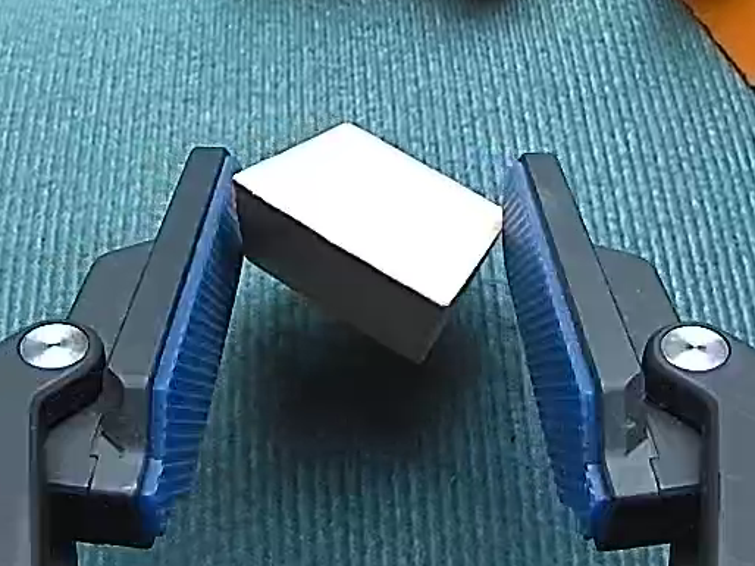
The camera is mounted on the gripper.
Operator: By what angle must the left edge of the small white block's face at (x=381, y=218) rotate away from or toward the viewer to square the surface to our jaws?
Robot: turn it 8° away from the viewer
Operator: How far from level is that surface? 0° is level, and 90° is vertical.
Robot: 17°
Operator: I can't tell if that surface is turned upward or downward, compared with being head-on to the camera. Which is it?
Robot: up
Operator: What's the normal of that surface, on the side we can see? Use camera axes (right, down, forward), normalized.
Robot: x=0.16, y=-0.56, z=-0.81
